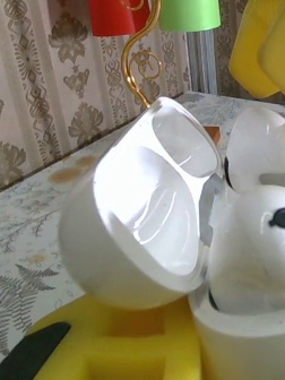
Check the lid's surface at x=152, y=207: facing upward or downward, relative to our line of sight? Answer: Up.
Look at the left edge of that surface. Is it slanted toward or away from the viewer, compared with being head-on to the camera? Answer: Toward.
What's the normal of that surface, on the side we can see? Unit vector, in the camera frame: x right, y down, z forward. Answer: (0.66, -0.60, -0.45)
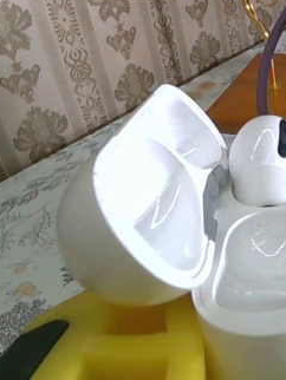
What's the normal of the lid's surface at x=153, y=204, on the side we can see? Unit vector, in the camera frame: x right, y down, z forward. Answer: (0.64, -0.48, -0.59)
